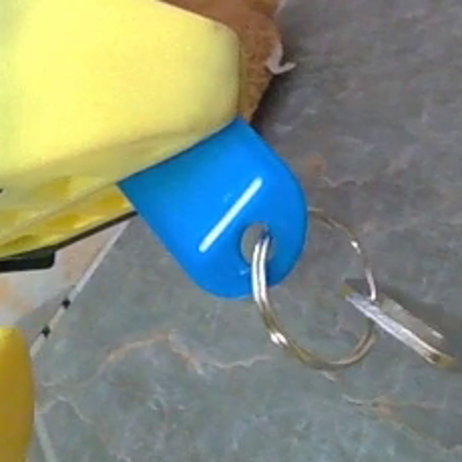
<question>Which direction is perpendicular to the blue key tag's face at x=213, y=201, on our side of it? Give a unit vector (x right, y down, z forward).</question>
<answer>x=-0.45, y=-0.02, z=-0.89</answer>
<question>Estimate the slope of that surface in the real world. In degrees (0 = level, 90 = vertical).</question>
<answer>35 degrees</answer>
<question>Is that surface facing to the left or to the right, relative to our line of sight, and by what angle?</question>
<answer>28 degrees left</answer>
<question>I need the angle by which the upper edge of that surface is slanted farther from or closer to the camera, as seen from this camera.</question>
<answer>4 degrees farther</answer>
